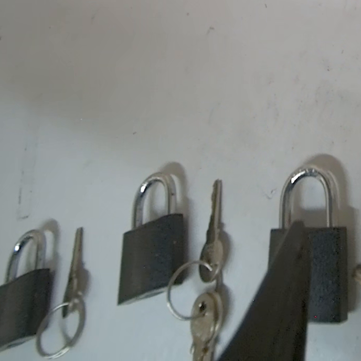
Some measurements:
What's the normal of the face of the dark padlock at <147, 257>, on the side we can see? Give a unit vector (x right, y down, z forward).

x=-0.71, y=-0.18, z=-0.69

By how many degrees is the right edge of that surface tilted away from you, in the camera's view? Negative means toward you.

-48

